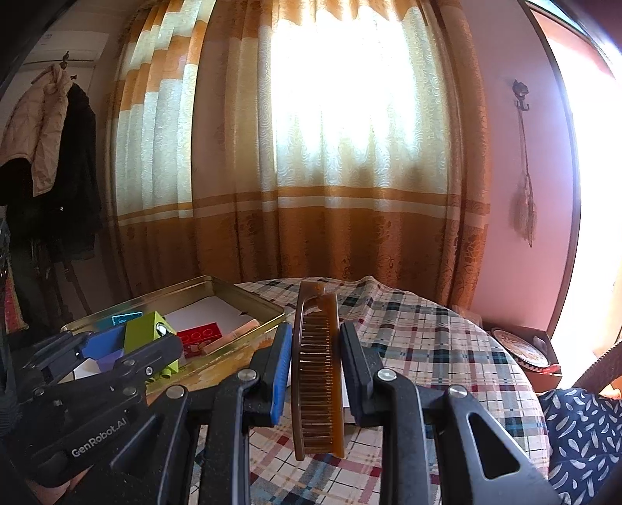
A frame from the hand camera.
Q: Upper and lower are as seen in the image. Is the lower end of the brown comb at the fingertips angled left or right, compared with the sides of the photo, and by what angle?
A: 1 deg right
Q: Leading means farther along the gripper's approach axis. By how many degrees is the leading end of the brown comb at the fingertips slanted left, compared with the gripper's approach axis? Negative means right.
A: 1
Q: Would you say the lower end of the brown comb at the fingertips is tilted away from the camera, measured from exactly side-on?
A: no
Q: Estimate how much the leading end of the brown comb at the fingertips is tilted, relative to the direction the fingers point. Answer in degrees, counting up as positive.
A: 35
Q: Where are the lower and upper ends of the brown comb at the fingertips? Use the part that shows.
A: <318, 460> and <315, 282>
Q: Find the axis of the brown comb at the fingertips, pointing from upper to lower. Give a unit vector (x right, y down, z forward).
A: (0.00, 0.72, -0.70)
